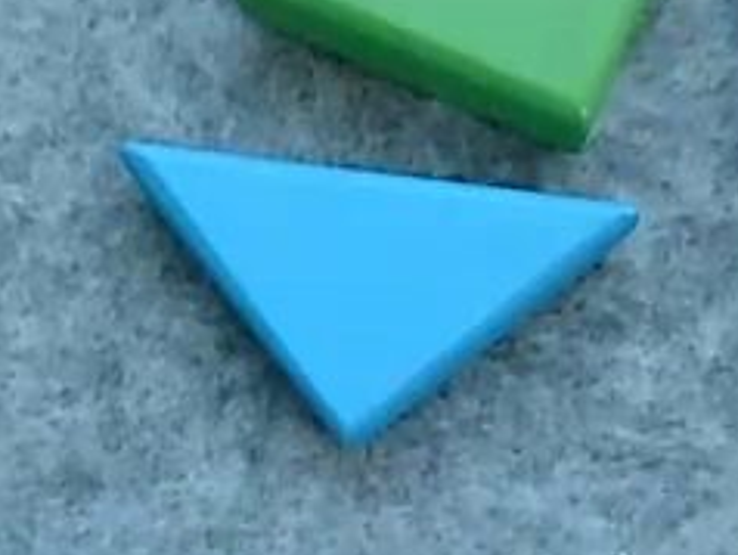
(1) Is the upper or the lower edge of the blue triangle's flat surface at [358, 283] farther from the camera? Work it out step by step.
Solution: Normal (right, down, forward): [0.01, -0.27, -0.96]
Result: The upper edge.
